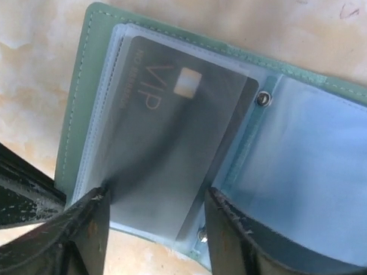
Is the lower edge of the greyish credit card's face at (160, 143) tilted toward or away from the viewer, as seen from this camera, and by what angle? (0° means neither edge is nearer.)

away by 13 deg

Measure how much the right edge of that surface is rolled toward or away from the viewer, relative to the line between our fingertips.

toward by 4 deg

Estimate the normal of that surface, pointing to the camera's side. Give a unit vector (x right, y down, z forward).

(0.00, 0.21, -0.98)

